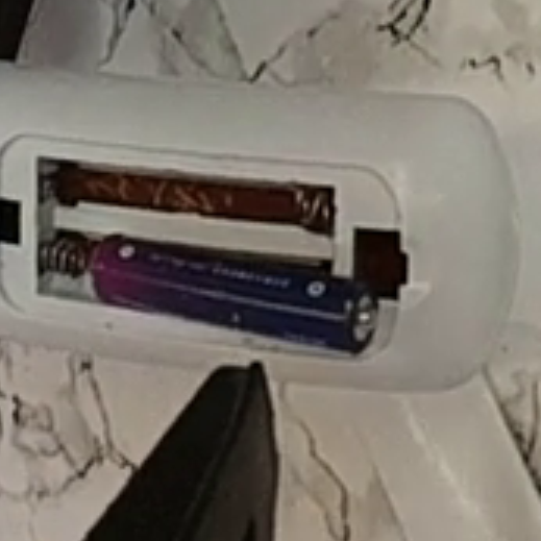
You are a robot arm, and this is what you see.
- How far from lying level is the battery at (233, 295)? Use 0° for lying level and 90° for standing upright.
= 10 deg
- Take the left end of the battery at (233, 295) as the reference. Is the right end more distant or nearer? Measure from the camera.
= nearer
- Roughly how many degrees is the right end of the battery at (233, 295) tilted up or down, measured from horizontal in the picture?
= down by 12 deg
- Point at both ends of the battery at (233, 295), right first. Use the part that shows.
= (377, 322) and (90, 262)
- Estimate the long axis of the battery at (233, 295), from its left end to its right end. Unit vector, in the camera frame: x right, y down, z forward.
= x=0.94, y=0.18, z=-0.29
